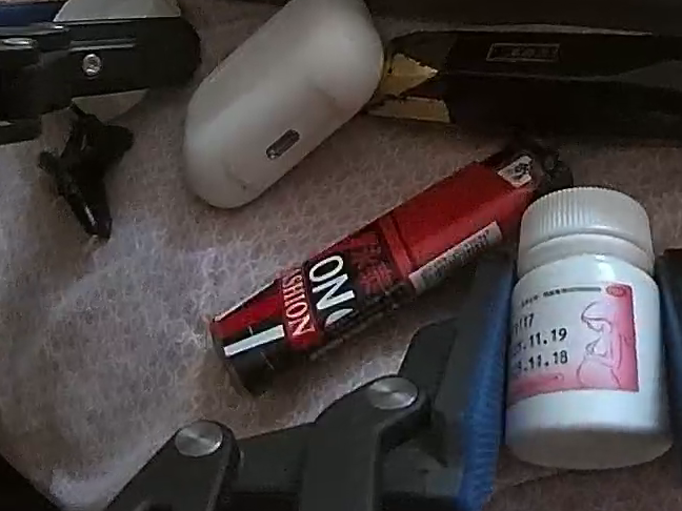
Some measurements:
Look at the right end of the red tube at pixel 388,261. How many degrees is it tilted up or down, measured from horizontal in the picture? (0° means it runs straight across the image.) 32 degrees up
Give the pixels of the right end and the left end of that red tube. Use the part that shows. 554,155 and 224,363
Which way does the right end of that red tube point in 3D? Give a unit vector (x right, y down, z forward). [0.85, -0.53, -0.05]
